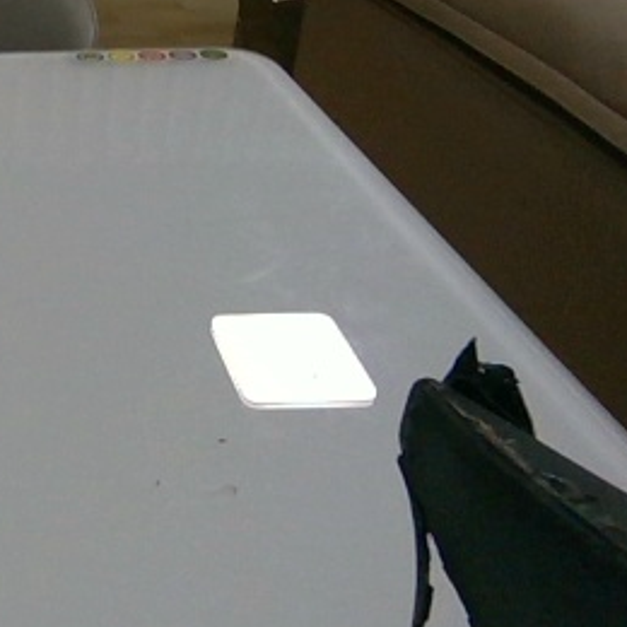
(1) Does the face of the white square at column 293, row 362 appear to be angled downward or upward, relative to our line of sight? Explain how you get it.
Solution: Normal (right, down, forward): [0.21, -0.81, -0.55]
Result: Up
